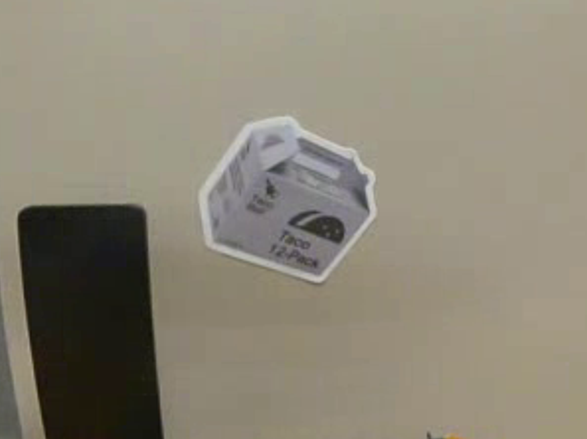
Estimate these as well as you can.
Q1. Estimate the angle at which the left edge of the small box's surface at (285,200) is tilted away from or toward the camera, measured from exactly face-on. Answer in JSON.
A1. {"direction": "toward", "degrees": 5}

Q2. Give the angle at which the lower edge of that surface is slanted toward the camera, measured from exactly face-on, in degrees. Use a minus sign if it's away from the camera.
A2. -5

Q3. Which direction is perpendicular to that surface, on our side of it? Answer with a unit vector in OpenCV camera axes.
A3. [0.11, 0.12, -0.99]

